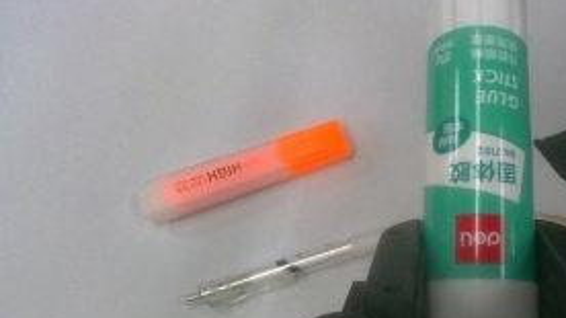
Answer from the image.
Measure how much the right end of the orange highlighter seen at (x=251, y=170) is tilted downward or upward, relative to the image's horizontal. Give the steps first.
Ends: right (x=347, y=137); left (x=140, y=207)
Result: 19 degrees up
